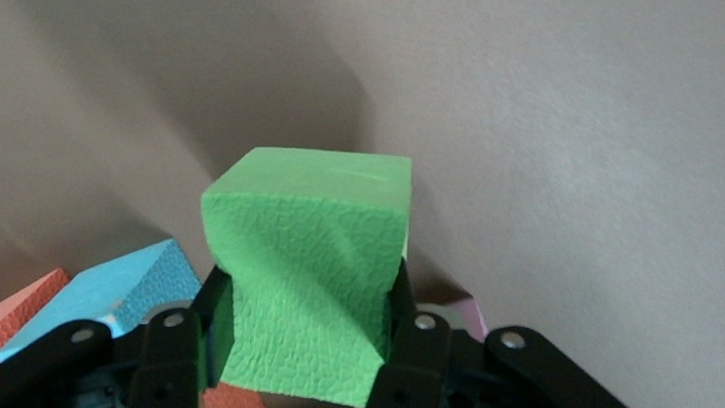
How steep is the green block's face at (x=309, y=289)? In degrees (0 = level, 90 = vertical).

4 degrees

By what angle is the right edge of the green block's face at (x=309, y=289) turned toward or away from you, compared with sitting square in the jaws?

5 degrees toward

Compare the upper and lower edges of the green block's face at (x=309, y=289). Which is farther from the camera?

Lower

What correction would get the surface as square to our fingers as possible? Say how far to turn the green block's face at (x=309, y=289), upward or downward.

Turn it 7 degrees up

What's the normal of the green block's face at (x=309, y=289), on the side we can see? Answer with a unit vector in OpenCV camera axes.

x=-0.05, y=0.38, z=-0.92

